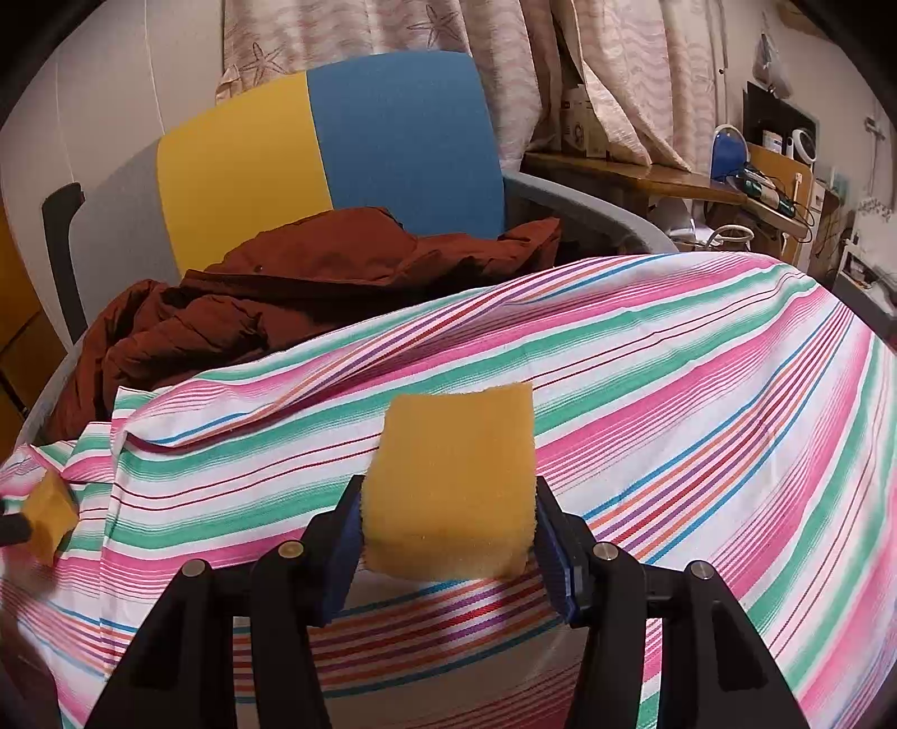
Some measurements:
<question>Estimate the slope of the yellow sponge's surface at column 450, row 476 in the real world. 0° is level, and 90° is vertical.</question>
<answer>1 degree</answer>
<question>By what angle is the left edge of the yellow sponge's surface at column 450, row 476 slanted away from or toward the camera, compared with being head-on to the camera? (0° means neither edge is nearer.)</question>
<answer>away by 7 degrees</answer>
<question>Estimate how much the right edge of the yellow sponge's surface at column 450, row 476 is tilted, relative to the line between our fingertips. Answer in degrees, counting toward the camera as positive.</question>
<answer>7</answer>
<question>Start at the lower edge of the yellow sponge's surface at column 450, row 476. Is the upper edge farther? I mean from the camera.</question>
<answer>yes</answer>
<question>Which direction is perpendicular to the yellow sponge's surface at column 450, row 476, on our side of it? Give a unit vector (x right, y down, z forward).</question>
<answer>(-0.11, -0.74, -0.67)</answer>
